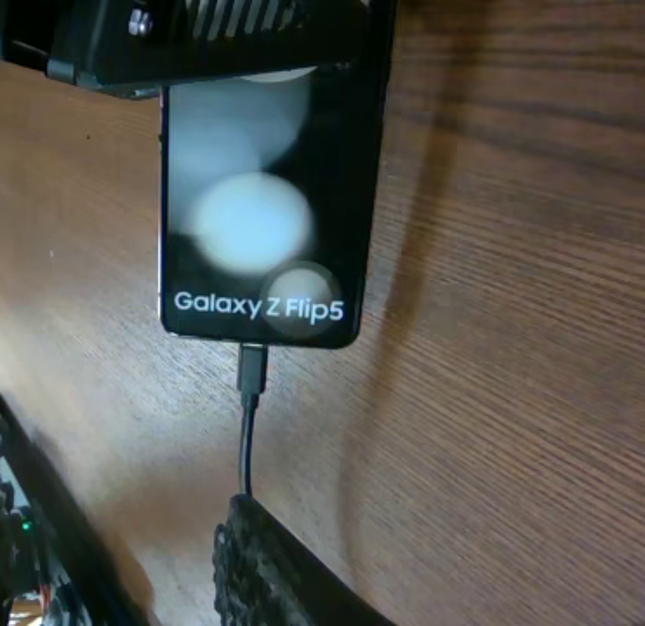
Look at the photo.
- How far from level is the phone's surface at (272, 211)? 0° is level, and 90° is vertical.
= 46 deg
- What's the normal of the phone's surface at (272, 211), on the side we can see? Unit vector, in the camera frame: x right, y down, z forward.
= (0.08, 0.29, -0.95)
